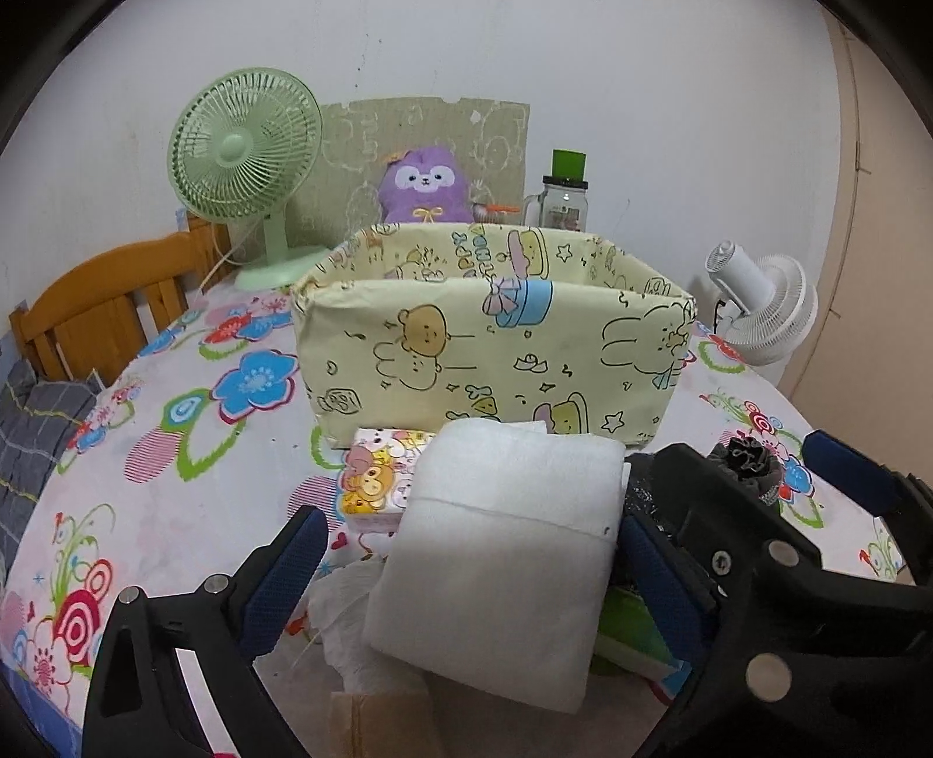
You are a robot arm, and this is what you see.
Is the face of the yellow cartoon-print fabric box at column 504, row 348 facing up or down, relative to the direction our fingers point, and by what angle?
25 degrees down
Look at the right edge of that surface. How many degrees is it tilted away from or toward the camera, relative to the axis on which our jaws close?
3 degrees away from the camera
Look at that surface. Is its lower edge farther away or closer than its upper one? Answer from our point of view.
farther away
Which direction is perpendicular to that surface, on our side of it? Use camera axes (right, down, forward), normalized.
[0.05, 0.58, -0.81]
